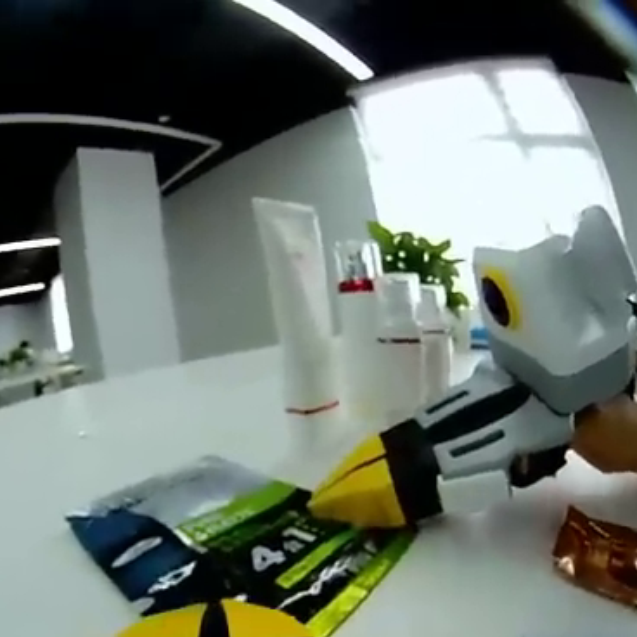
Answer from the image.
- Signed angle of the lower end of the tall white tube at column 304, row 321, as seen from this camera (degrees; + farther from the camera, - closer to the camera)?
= 0
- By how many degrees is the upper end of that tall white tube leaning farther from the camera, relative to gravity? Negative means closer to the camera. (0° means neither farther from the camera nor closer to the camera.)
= 0
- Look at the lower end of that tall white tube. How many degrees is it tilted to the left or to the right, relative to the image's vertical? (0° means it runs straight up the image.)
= 7° to the right
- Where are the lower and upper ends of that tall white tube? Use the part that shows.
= column 315, row 452 and column 282, row 193
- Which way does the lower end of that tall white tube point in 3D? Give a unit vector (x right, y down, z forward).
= x=0.10, y=0.99, z=-0.01
